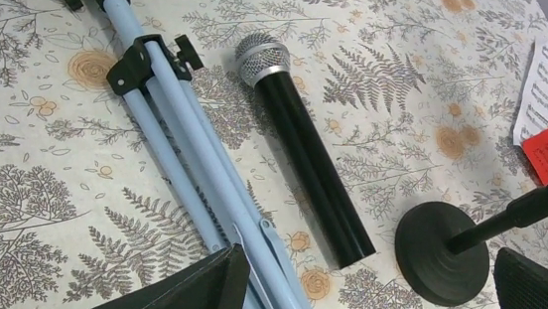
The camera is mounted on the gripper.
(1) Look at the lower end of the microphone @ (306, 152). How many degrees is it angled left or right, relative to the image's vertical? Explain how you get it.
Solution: Ends: lower (357, 261); upper (250, 34)
Result: right by 25 degrees
